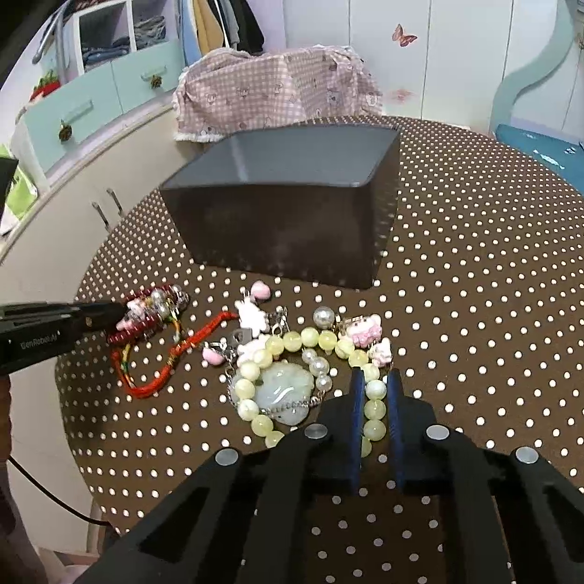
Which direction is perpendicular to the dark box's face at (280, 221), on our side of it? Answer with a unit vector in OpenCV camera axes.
x=-0.38, y=0.74, z=-0.55

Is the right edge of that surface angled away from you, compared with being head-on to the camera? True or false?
false

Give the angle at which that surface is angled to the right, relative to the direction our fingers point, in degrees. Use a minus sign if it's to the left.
-16

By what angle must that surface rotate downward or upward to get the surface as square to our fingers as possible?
turn it up by 37 degrees

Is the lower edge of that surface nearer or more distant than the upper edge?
more distant

